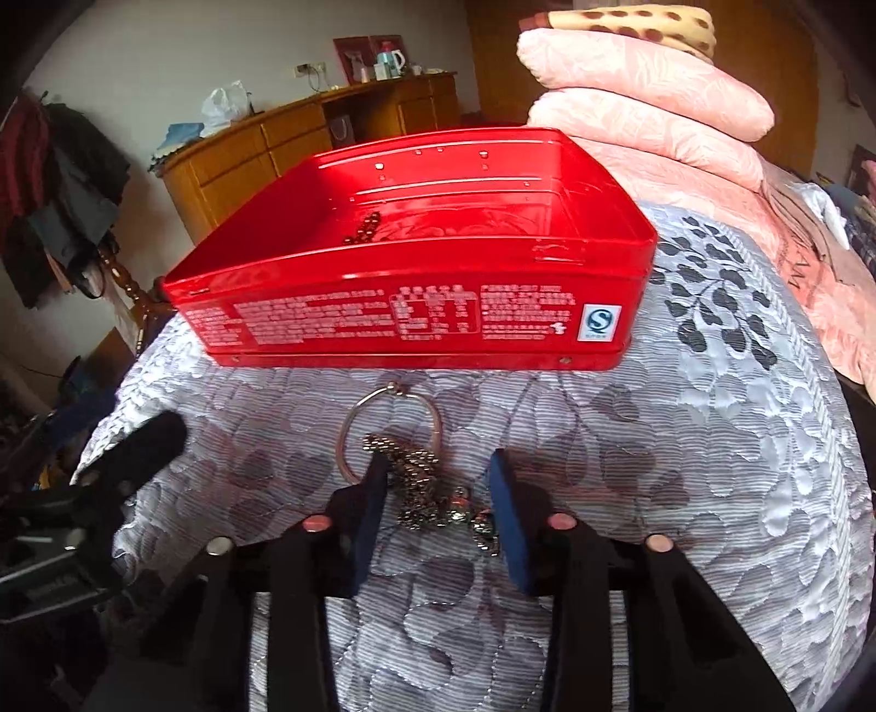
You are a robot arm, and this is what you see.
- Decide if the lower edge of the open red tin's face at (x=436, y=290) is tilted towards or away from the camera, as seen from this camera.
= away
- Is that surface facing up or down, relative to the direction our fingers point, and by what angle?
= 37° down
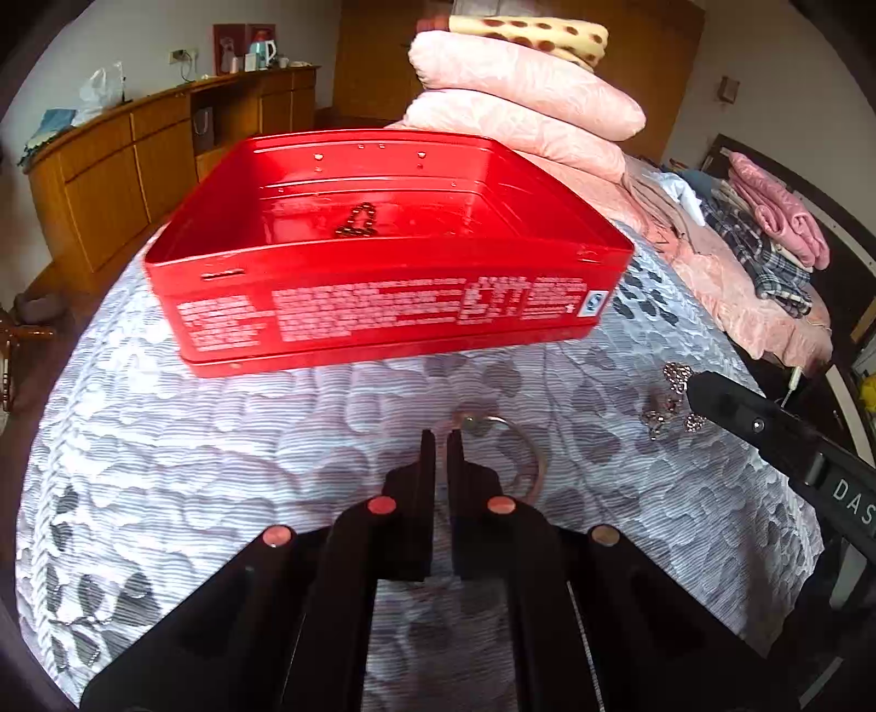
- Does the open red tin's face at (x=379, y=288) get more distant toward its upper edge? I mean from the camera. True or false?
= false
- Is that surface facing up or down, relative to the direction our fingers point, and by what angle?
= 36° down
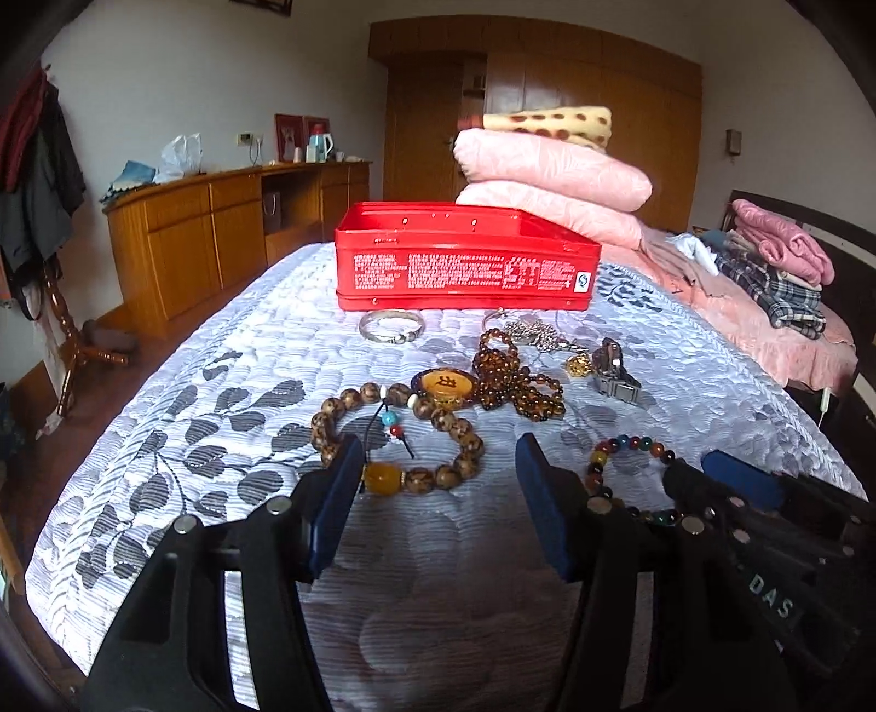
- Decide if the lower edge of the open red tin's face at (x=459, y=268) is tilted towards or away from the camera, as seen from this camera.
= away
